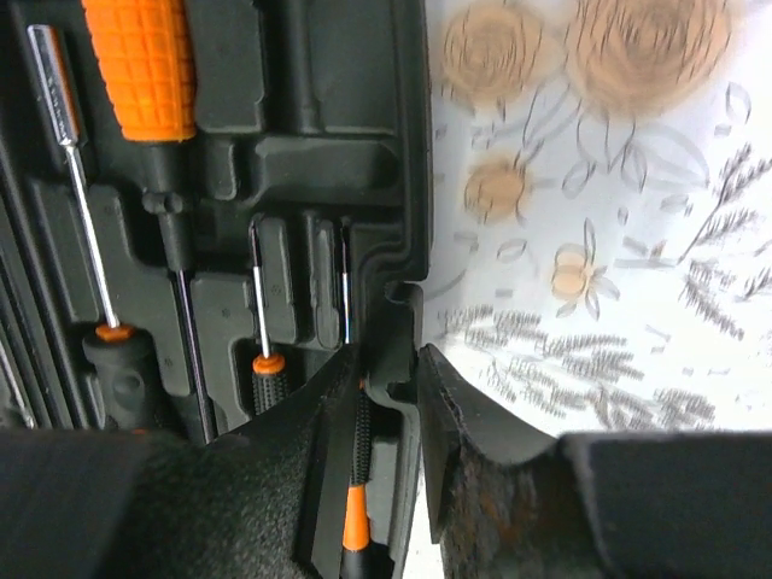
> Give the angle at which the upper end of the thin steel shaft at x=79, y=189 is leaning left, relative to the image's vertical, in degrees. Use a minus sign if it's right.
13
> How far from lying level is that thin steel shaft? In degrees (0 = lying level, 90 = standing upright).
4°
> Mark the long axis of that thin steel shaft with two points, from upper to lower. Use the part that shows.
x=40, y=25 and x=112, y=328
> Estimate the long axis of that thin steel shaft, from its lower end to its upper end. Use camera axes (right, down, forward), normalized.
(-0.04, -0.95, -0.31)
